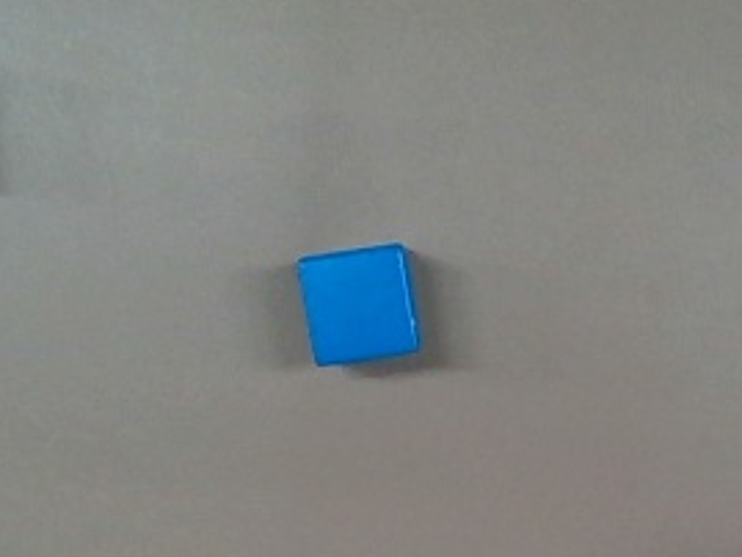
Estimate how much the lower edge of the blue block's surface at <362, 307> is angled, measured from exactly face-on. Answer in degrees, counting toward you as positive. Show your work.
Normal (right, down, forward): x=-0.11, y=-0.02, z=-0.99
Result: 0
